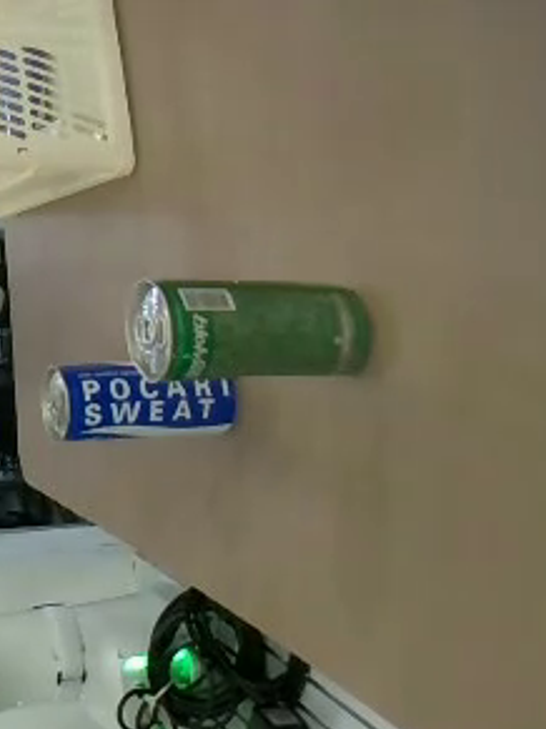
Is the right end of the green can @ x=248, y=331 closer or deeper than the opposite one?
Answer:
Deeper
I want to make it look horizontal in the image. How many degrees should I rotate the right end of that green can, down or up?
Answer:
Turn it 3° up
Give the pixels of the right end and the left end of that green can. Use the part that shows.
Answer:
x=370, y=338 and x=126, y=327
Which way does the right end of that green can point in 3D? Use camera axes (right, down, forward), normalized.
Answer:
(0.85, 0.01, 0.53)
